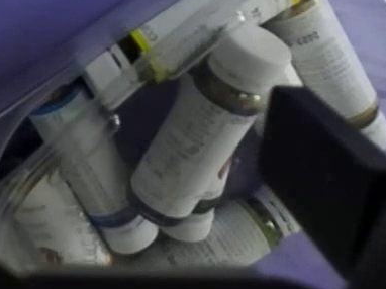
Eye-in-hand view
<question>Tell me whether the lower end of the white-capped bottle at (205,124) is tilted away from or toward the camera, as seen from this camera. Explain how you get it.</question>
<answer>Ends: lower (146,216); upper (264,30)
Axis, upper to lower (right, down, forward): (-0.46, 0.74, 0.49)
Result: away</answer>
